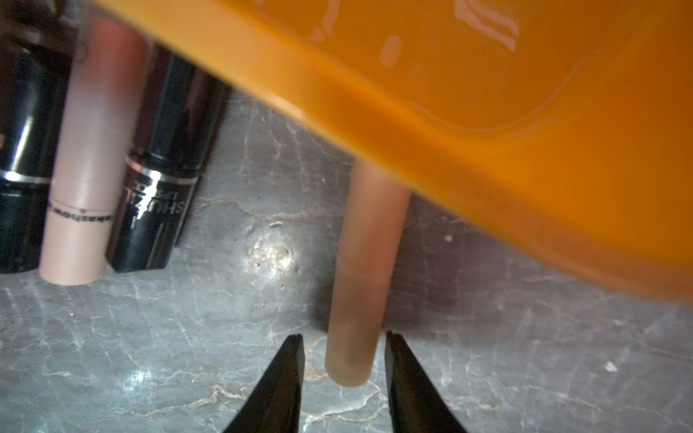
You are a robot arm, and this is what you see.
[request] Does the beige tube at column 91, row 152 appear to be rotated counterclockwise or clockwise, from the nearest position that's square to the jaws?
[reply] clockwise
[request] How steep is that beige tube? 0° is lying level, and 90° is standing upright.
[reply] 2 degrees
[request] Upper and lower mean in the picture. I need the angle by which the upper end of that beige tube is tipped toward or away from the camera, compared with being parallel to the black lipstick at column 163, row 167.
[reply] 0 degrees
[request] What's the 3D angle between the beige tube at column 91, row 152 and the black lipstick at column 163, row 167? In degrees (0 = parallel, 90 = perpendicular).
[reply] 2 degrees
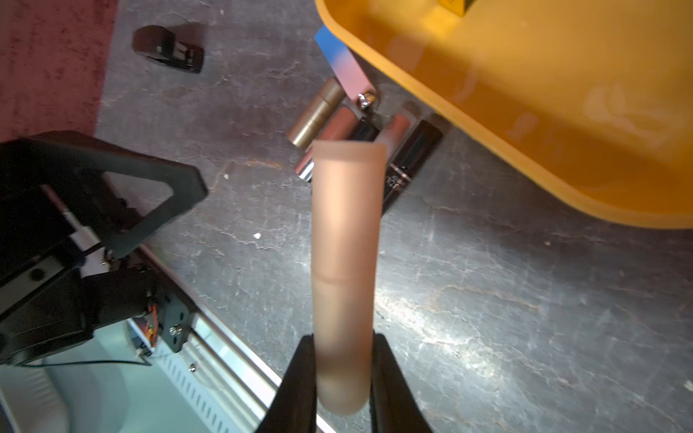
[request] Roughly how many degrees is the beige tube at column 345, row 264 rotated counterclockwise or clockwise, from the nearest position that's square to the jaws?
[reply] clockwise by 2 degrees
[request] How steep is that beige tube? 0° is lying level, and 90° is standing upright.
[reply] 12 degrees
